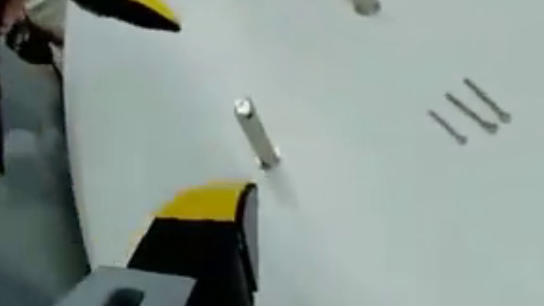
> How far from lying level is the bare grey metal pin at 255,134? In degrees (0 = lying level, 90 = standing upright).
90 degrees
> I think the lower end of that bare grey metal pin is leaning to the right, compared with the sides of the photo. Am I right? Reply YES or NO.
YES
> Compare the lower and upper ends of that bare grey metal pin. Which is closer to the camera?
the upper end
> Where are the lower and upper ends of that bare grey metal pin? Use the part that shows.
272,168 and 240,99
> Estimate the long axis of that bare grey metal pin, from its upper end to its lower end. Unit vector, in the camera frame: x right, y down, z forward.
x=0.25, y=0.55, z=0.80
